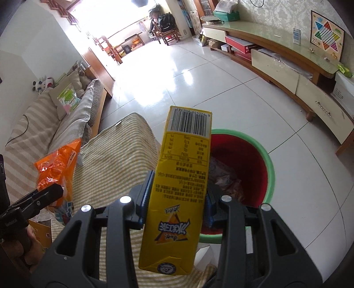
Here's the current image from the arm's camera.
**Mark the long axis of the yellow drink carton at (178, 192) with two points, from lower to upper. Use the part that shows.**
(164, 274) and (189, 108)

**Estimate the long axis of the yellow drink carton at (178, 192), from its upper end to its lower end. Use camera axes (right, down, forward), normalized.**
[-0.14, 0.93, -0.35]

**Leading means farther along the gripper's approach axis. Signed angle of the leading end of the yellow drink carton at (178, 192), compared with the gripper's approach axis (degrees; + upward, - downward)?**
52

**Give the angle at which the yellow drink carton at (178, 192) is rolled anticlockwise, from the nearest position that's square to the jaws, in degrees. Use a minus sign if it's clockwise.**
-10

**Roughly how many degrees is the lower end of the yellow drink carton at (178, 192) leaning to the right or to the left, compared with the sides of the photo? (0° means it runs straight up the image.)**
left by 8°

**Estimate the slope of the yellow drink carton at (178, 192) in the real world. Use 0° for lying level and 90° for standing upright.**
9°

